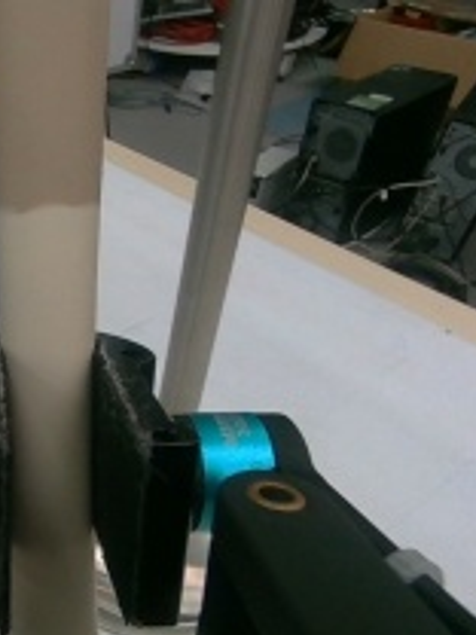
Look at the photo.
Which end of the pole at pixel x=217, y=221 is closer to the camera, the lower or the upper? Upper.
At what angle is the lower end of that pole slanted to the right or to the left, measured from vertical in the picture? Left by 12 degrees.
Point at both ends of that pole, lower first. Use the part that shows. x=175, y=411 and x=264, y=0
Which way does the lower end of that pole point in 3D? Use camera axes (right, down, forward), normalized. x=-0.19, y=0.81, z=0.55
